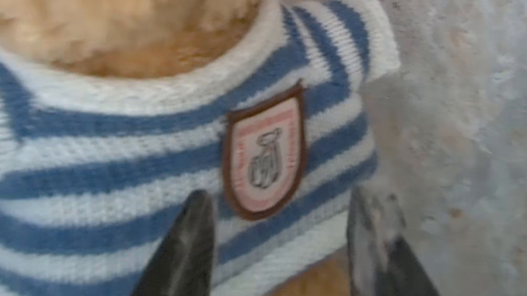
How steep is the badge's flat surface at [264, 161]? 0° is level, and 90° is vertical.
46 deg.
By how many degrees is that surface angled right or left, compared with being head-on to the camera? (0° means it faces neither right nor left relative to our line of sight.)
Right by 28 deg.
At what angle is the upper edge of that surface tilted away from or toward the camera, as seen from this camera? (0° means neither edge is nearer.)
Toward by 24 deg.
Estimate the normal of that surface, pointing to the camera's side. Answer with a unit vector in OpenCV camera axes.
(0.43, 0.34, -0.83)
